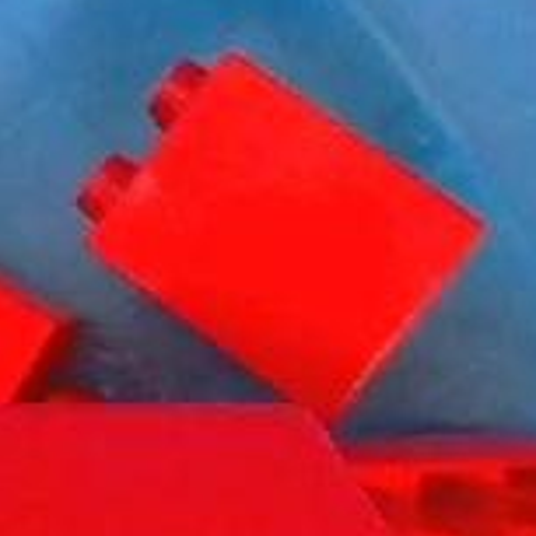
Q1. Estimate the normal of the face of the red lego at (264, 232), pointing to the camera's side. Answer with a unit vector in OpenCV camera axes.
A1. x=-0.06, y=0.04, z=-1.00

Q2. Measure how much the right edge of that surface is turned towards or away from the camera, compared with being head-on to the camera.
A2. 3° towards

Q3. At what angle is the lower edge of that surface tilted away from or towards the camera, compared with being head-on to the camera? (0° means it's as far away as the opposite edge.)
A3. 1° away

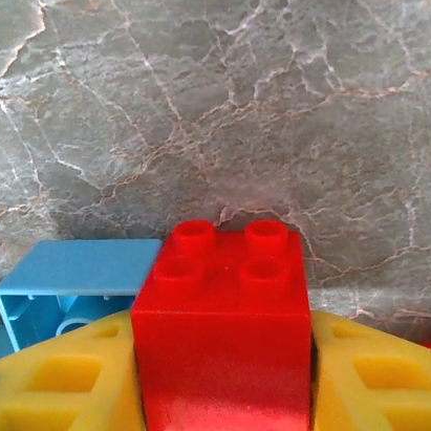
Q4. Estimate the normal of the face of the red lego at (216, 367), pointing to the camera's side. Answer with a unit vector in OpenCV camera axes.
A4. x=-0.10, y=0.40, z=-0.91

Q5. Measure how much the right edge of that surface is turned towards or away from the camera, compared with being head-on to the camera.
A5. 7° towards

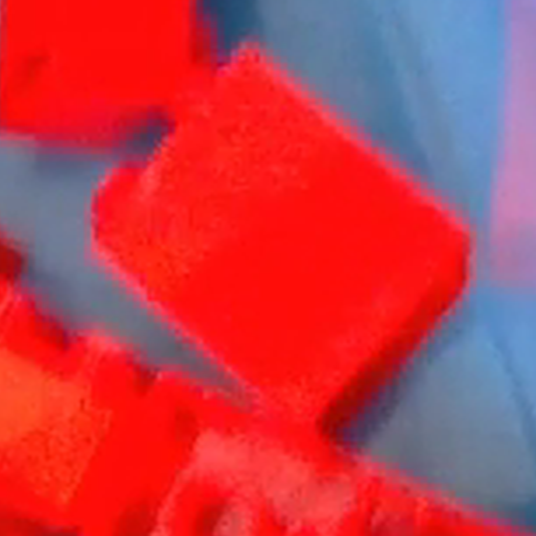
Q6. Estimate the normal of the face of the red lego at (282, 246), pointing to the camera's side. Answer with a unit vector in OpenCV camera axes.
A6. x=-0.11, y=-0.17, z=-0.98

